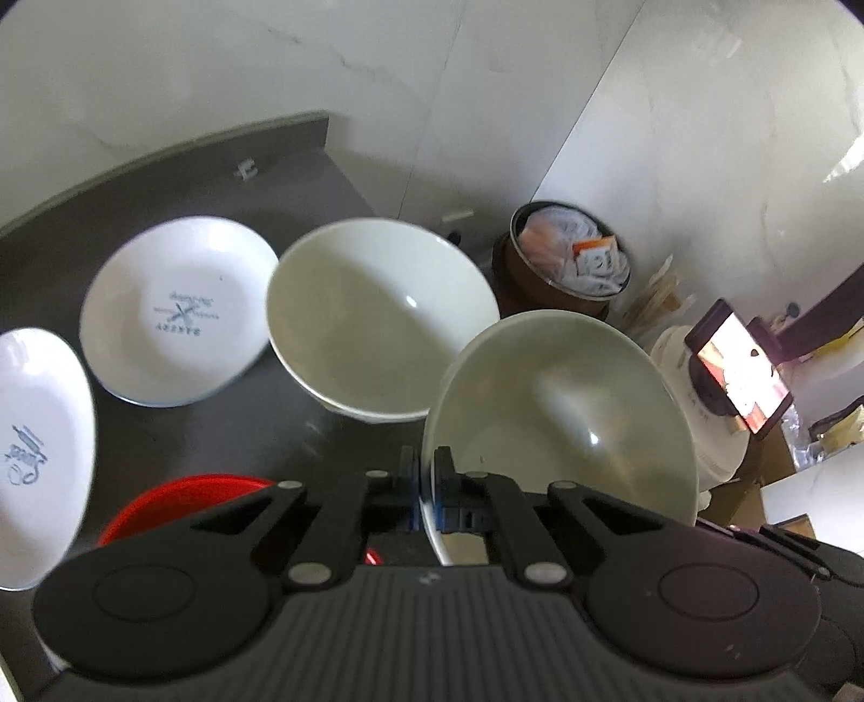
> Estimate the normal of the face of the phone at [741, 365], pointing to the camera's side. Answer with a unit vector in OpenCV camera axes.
x=-0.34, y=-0.02, z=-0.94
